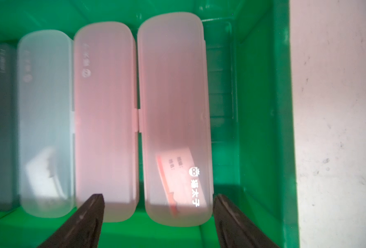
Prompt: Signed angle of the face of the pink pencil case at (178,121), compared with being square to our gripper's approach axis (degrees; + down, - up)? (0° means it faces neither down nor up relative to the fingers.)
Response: -29

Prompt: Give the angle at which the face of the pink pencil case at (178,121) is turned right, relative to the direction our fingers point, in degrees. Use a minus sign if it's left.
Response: -7

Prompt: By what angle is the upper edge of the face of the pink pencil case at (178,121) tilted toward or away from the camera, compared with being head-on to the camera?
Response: 4 degrees away

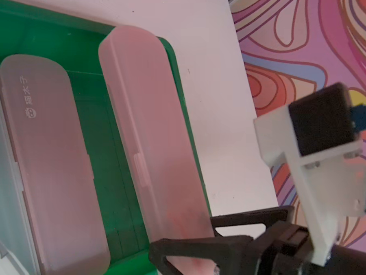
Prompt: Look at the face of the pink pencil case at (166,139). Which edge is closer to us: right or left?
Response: Left

